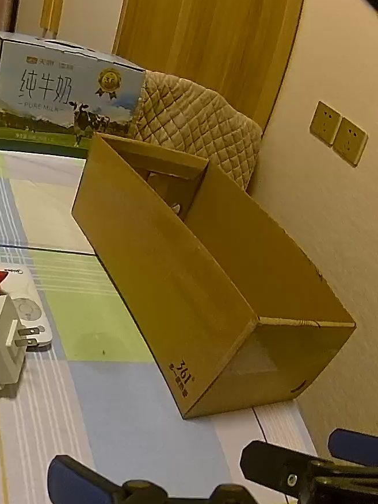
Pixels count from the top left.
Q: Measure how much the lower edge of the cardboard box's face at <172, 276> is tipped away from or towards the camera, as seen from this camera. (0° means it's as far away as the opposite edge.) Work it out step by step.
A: Normal (right, down, forward): [-0.75, -0.03, -0.66]
Result: 1 degree towards
